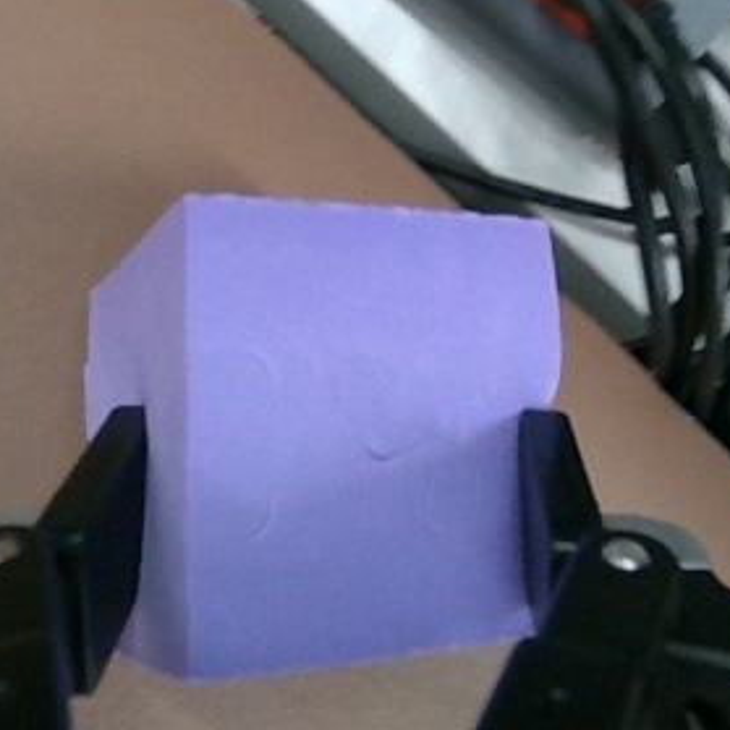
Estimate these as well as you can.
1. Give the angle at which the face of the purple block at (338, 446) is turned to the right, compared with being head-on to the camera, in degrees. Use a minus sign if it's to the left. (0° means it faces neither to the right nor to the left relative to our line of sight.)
22
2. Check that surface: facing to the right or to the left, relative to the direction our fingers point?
to the right
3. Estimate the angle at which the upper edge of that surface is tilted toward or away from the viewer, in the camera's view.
2 degrees away from the viewer
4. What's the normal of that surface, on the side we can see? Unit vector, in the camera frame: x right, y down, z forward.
x=0.40, y=-0.10, z=-0.91
